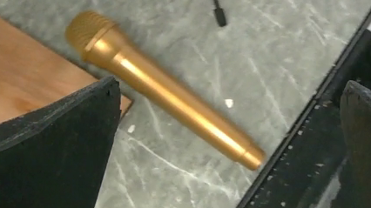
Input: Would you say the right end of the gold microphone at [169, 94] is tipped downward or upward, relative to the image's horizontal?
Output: down
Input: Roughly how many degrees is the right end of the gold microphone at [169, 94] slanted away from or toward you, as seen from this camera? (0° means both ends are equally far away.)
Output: away by 3°
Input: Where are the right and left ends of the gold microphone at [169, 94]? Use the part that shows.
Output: [261, 164] and [72, 20]
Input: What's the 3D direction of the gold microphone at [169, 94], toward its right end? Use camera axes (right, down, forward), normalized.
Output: [0.79, 0.60, 0.10]
